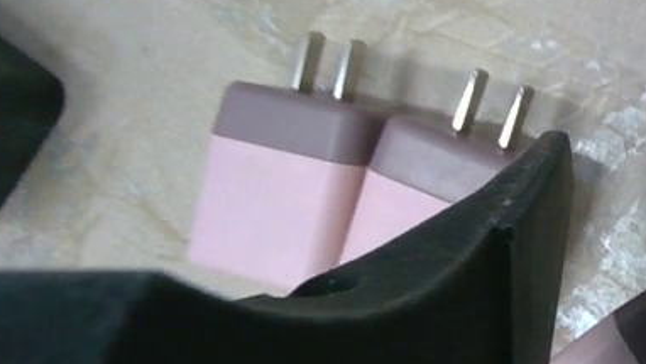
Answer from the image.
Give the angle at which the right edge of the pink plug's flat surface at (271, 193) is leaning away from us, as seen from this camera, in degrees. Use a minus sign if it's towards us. -41
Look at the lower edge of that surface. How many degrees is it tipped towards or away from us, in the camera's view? Away by 3 degrees
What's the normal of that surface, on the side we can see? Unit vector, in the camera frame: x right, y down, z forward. (-0.61, 0.03, -0.79)
